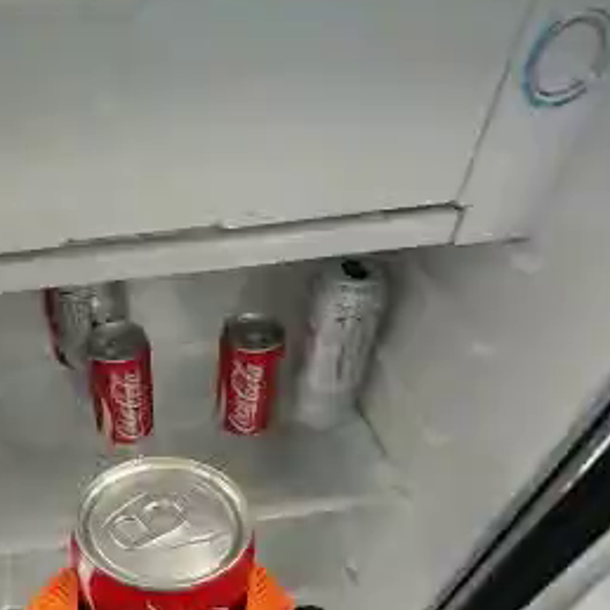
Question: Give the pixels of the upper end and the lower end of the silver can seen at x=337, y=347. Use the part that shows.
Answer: x=356, y=259 and x=318, y=428

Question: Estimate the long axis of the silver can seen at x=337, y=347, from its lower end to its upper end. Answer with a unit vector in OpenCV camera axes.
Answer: (0.11, -0.84, -0.53)

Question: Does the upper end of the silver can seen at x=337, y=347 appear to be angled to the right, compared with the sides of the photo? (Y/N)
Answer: Y

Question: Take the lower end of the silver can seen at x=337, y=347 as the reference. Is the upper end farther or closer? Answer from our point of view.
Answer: Closer.

